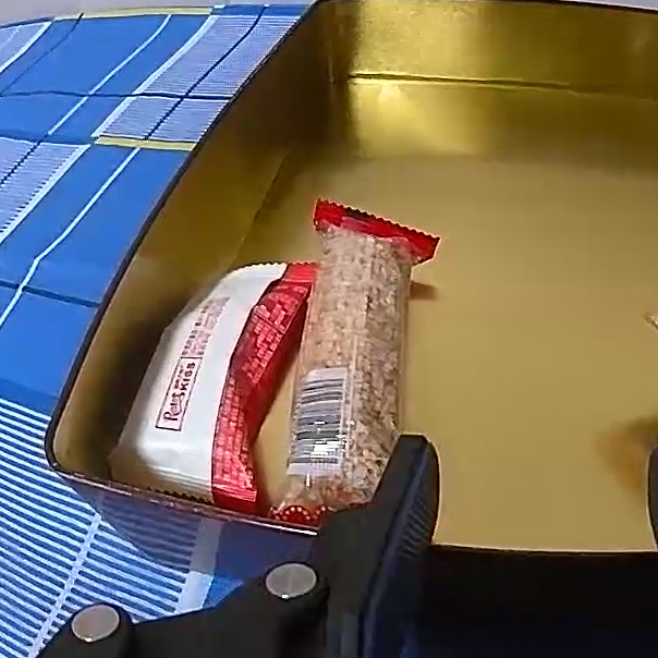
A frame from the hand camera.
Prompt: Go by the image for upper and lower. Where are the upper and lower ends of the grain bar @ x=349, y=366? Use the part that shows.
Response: x=376, y=209 and x=328, y=523

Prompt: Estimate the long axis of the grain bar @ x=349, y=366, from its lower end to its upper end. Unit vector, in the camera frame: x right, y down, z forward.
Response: (0.16, -0.79, 0.59)

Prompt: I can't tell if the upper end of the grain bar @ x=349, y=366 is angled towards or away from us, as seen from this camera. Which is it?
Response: away

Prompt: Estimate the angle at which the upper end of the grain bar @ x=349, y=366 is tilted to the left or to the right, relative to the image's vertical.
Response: right by 9 degrees

